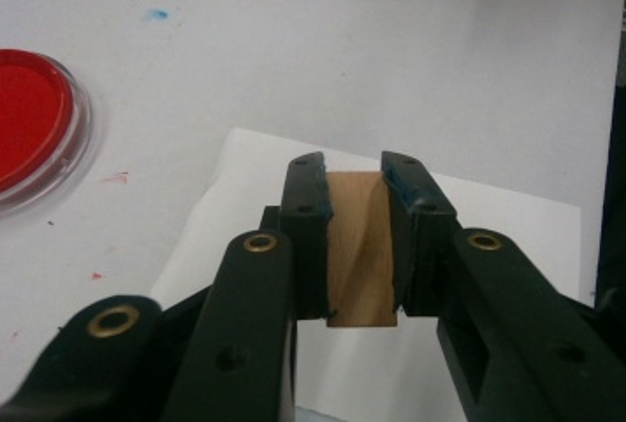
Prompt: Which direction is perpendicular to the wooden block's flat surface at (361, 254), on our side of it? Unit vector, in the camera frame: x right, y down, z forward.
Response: (-0.06, -0.31, -0.95)

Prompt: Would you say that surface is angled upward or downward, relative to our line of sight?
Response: upward

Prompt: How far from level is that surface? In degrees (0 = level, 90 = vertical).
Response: 4 degrees

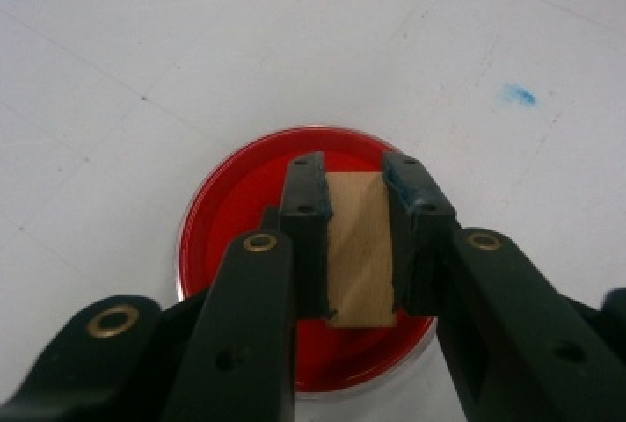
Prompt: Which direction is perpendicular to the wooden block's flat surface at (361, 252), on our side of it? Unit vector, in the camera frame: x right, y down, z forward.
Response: (-0.08, -0.20, -0.98)

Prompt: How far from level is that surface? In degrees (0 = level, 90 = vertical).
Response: 7 degrees

